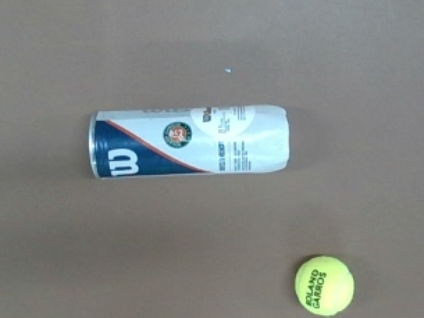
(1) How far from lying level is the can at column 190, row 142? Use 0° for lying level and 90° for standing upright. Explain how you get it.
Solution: Ends: left column 89, row 144; right column 289, row 140
Axis, right to left (right, down, forward): (-1.00, 0.02, -0.01)
Up: (-0.02, 0.17, -0.98)
Result: 2 degrees
